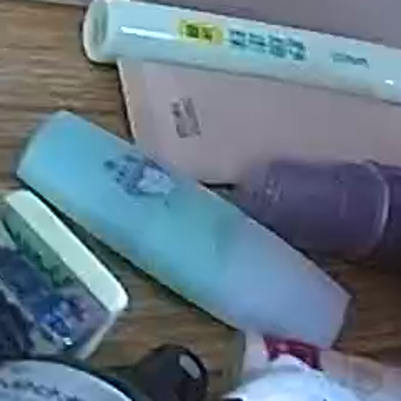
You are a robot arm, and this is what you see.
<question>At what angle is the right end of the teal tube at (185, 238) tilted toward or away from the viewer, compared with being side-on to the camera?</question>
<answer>6 deg away from the viewer</answer>
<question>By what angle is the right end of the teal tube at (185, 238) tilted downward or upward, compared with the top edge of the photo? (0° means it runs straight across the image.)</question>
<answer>32 deg downward</answer>
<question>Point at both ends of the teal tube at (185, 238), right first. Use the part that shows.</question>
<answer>(341, 337) and (27, 141)</answer>
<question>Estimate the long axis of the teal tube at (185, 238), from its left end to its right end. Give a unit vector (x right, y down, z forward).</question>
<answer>(0.85, 0.52, 0.10)</answer>
